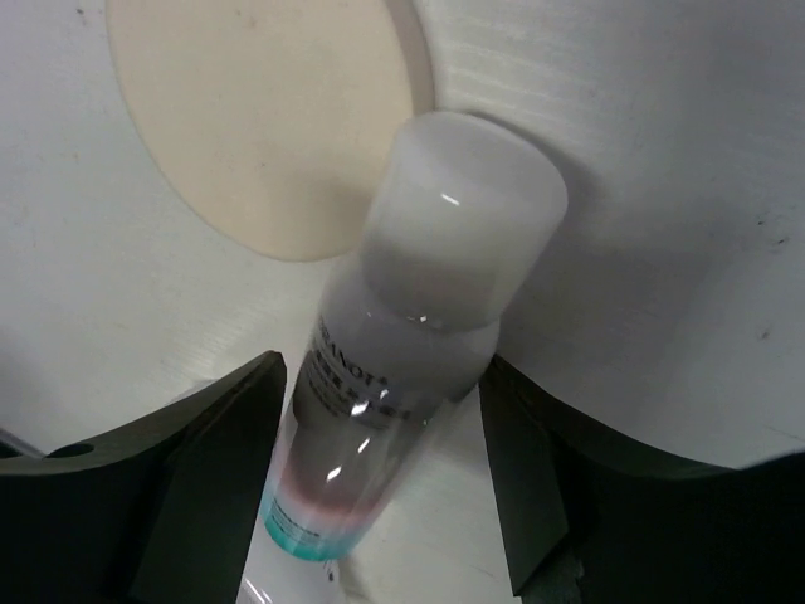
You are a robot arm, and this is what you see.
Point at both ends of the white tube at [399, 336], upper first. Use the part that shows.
[500, 125] and [294, 557]
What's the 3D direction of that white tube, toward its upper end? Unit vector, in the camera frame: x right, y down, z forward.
[0.36, -0.78, -0.51]
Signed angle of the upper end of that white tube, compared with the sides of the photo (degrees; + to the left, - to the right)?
-26
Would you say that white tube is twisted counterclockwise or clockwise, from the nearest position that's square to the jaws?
CW
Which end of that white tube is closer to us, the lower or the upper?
Upper
